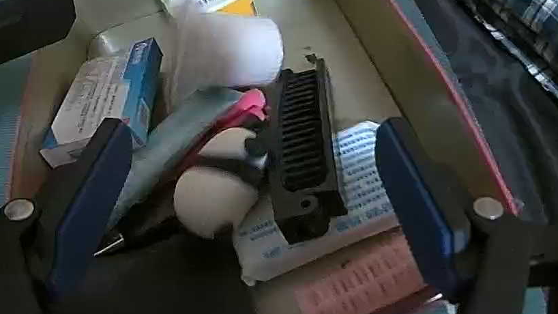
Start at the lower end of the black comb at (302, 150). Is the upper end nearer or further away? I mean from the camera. Further away
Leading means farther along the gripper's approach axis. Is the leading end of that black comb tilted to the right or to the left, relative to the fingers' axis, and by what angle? Right by 3 degrees
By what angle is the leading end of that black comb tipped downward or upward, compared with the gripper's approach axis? Up by 14 degrees
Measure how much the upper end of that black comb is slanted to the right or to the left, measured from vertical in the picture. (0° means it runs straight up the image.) Left by 3 degrees
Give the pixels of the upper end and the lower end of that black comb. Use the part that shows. (297, 57) and (306, 243)
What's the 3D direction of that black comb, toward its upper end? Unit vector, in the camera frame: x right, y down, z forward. x=0.00, y=-0.75, z=0.66
